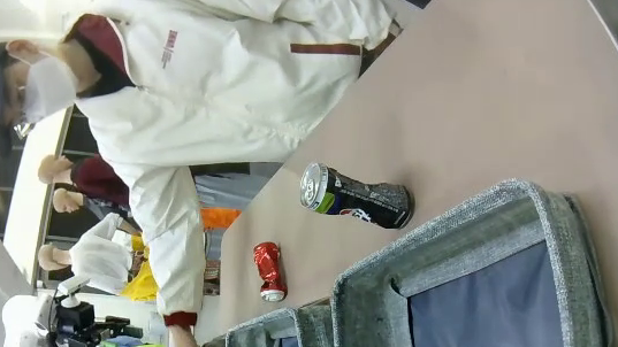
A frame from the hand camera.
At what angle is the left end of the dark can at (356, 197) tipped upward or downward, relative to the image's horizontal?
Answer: Upward by 14°
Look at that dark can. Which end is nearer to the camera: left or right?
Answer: The left end
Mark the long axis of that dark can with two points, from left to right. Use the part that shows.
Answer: (300, 184) and (412, 212)
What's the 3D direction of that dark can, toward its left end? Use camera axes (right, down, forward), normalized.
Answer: x=-0.91, y=-0.22, z=-0.34
